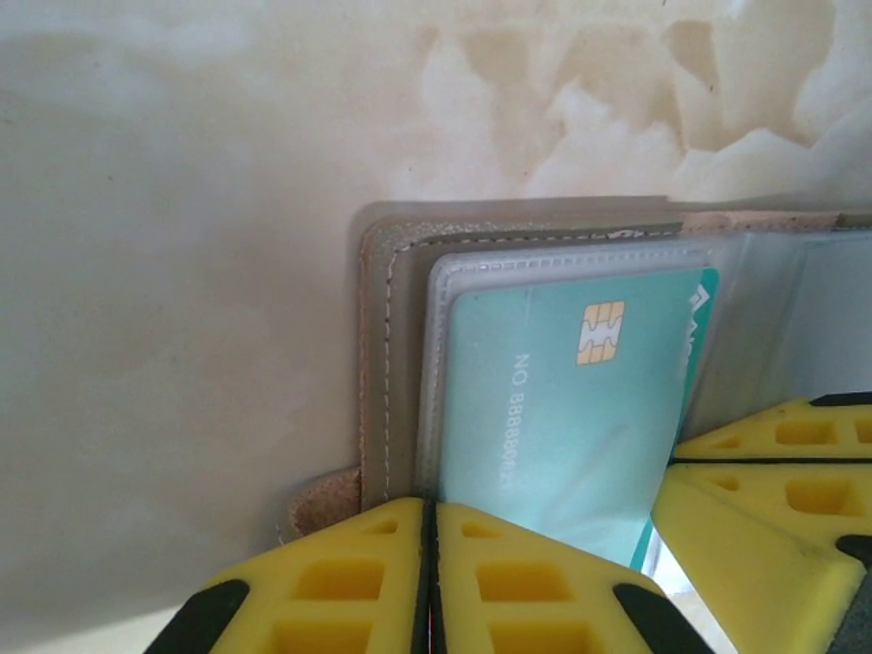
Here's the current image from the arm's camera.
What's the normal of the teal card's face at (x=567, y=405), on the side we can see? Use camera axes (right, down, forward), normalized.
x=0.39, y=0.34, z=-0.86

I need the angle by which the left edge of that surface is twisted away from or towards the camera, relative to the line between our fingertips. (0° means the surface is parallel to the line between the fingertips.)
23 deg towards.

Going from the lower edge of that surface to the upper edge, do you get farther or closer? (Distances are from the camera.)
Closer.

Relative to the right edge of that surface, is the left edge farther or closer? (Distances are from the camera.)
Closer.

